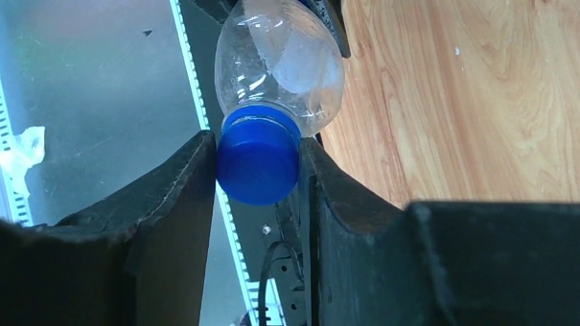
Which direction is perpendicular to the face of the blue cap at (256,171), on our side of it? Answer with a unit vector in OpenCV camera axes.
x=-0.03, y=0.49, z=-0.87
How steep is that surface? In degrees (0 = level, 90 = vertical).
26°
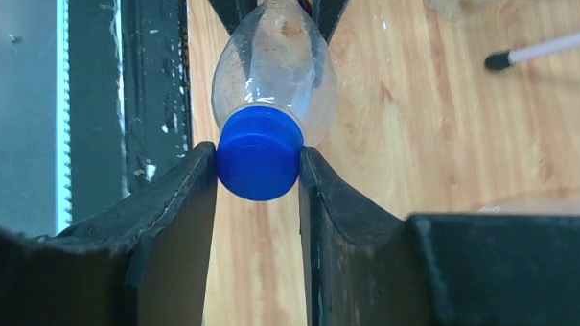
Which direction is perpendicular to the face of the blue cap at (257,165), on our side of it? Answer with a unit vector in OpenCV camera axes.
x=0.02, y=0.55, z=-0.83
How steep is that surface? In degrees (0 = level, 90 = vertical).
36°
